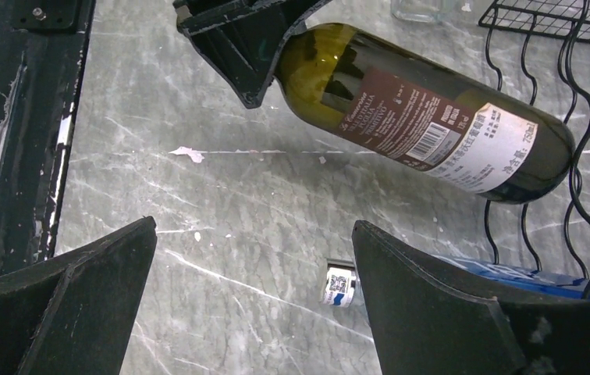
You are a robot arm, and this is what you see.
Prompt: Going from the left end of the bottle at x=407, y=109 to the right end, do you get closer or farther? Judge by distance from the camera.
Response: Farther.

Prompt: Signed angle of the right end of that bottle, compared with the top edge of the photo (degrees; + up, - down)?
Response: -25

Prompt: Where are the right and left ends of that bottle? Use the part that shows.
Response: x=561, y=181 and x=282, y=51

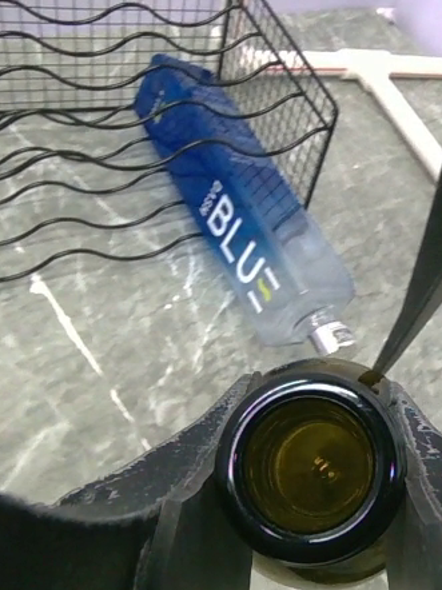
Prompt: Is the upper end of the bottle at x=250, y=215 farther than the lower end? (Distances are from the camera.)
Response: Yes.

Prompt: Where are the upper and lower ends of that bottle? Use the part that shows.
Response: x=154, y=56 and x=335, y=355

